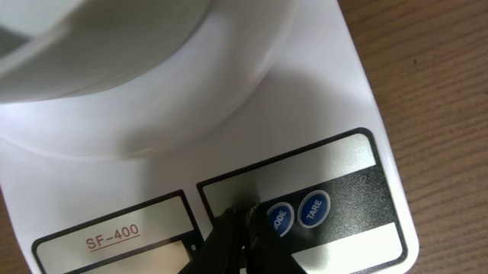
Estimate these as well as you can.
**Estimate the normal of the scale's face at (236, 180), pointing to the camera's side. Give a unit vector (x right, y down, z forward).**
x=-0.05, y=0.08, z=-1.00

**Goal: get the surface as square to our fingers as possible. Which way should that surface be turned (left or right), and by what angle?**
Turn it right by 2 degrees.

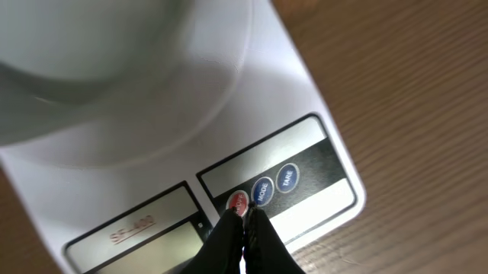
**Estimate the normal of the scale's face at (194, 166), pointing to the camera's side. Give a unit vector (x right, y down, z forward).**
x=0.09, y=0.06, z=-0.99

